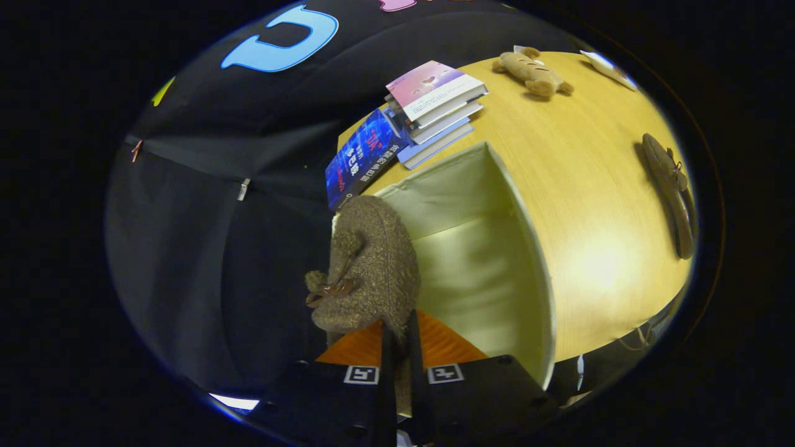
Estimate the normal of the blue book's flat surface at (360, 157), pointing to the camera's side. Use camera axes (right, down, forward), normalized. [-0.72, -0.10, -0.69]
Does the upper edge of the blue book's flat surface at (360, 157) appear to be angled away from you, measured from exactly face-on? yes
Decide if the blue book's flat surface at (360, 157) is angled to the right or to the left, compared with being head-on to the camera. left
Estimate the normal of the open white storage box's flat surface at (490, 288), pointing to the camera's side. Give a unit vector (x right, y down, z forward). [-0.62, -0.20, -0.76]
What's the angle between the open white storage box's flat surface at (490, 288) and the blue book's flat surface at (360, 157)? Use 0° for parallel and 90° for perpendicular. 9 degrees
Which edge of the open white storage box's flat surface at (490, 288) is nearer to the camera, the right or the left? right
